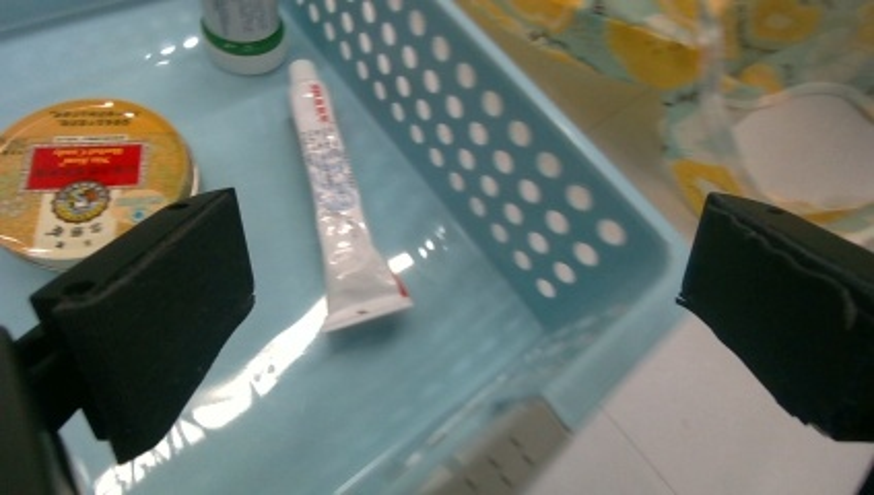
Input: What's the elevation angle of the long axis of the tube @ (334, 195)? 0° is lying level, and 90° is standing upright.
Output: 2°
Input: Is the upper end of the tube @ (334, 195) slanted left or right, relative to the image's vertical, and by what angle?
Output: Left by 15°
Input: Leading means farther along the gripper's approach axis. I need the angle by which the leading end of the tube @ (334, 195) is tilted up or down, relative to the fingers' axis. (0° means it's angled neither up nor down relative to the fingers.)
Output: Up by 52°
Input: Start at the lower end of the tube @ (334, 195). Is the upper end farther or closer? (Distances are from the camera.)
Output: Farther
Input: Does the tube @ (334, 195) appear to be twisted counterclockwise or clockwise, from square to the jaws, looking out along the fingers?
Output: Counterclockwise
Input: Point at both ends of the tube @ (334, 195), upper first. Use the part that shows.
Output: (299, 60) and (367, 319)
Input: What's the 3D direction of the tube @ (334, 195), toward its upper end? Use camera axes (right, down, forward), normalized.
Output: x=-0.30, y=-0.90, z=0.33
